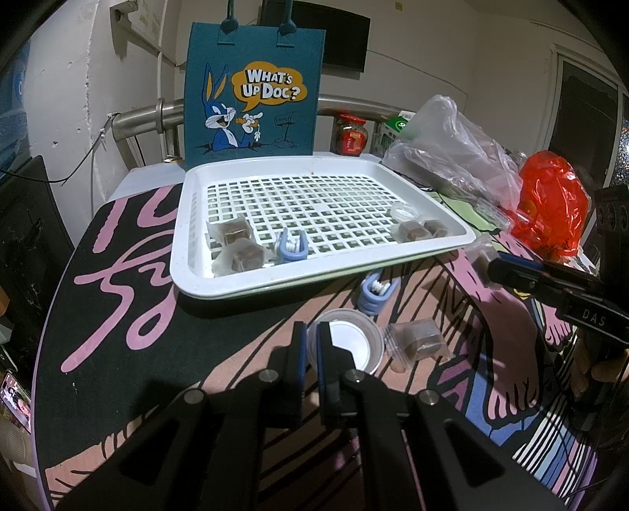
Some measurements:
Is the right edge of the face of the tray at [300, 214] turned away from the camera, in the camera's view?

yes

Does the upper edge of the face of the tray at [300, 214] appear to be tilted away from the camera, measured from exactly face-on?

yes

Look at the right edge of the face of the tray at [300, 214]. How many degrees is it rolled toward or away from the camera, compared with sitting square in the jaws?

away by 6 deg

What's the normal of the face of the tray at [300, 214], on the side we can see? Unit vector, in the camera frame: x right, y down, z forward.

[0.12, -0.77, -0.63]

